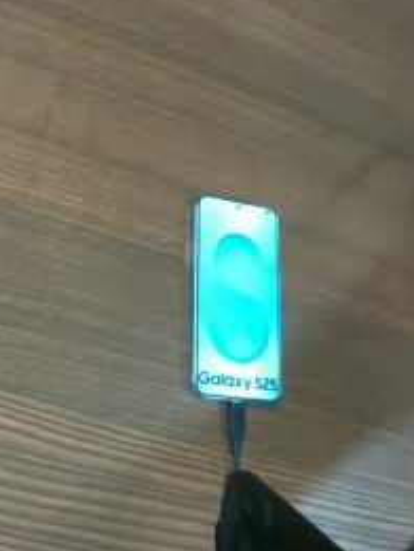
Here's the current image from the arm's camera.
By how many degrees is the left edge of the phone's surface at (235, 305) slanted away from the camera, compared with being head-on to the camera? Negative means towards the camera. -32
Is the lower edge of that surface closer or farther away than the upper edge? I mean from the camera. closer
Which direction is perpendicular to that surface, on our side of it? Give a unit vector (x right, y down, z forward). x=0.48, y=-0.23, z=-0.85
